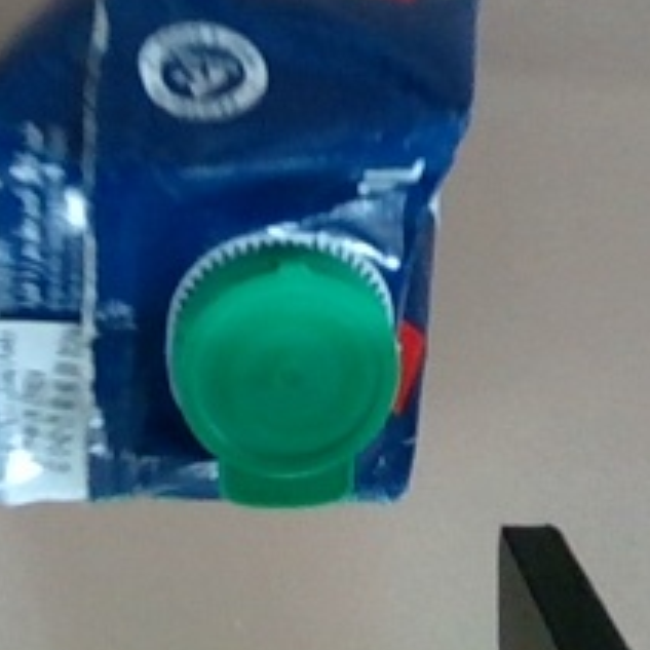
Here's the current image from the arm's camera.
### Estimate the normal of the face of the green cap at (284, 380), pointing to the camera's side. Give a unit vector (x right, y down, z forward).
(-0.02, 0.40, -0.92)

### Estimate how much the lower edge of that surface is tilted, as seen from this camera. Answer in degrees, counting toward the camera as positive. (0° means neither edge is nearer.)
-26

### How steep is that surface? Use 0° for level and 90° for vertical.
14 degrees.

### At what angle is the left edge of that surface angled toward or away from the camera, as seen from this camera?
3 degrees away from the camera.

